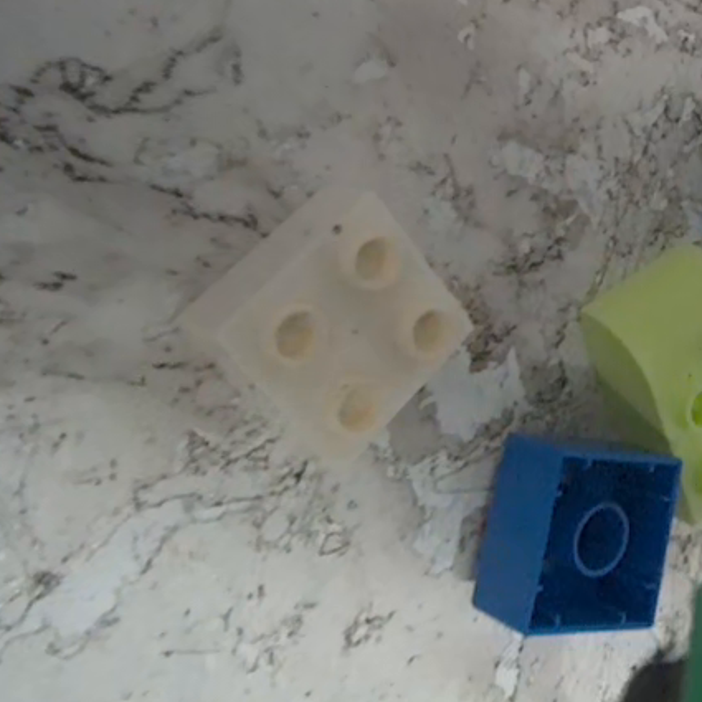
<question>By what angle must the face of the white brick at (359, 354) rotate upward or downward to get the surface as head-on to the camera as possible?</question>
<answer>Turn it 4 degrees downward.</answer>
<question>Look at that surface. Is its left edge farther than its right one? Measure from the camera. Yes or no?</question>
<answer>No.</answer>
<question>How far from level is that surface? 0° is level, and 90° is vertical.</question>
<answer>14 degrees.</answer>
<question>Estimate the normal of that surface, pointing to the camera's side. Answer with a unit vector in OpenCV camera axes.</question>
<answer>x=0.33, y=-0.06, z=-0.94</answer>
